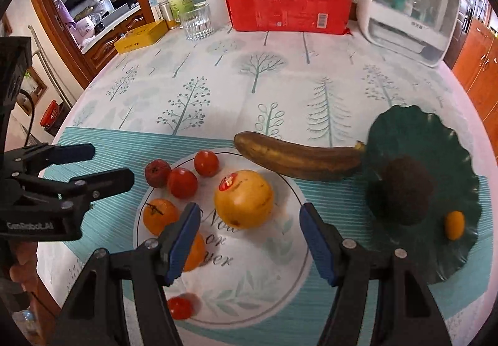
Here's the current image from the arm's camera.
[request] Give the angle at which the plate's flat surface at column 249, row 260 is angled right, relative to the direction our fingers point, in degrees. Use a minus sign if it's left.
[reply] -9
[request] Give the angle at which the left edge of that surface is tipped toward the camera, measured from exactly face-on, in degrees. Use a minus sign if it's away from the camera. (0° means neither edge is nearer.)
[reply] -7
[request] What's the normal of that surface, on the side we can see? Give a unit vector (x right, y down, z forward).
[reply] x=-0.12, y=-0.41, z=-0.91
